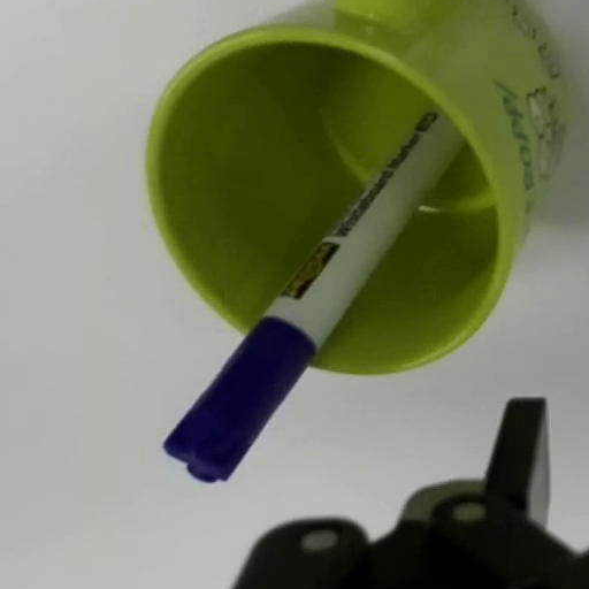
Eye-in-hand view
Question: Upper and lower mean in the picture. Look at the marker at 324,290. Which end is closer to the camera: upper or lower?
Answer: lower

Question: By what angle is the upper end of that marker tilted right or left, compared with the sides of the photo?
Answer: right by 36 degrees

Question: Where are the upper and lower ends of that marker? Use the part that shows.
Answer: 449,120 and 189,473

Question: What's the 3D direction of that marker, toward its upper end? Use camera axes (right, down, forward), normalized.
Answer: (0.52, -0.72, 0.46)

